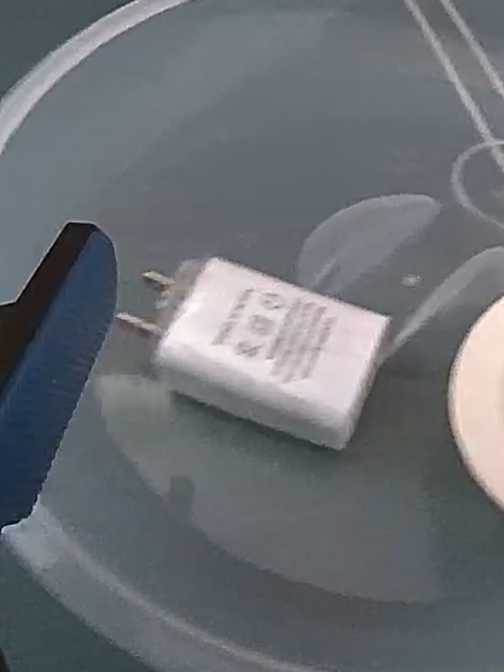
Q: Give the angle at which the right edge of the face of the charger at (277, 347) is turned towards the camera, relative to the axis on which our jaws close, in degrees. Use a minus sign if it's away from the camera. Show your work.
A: Normal (right, down, forward): x=-0.01, y=-0.49, z=-0.87
Line between the fingertips: x=1.00, y=0.02, z=-0.09
Result: -3
